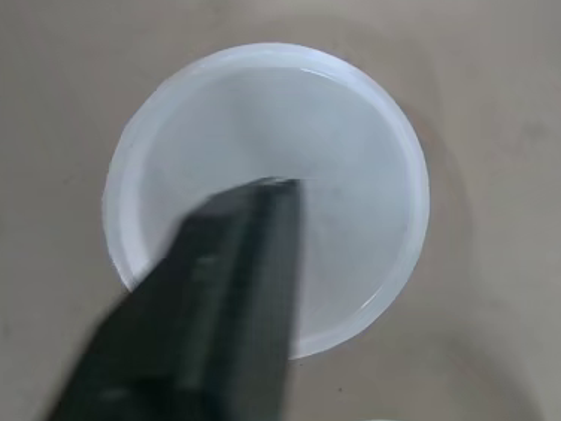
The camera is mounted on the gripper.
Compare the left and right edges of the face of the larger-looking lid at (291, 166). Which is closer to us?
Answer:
right
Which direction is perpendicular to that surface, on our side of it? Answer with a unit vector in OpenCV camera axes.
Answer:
x=-0.17, y=-0.06, z=-0.98
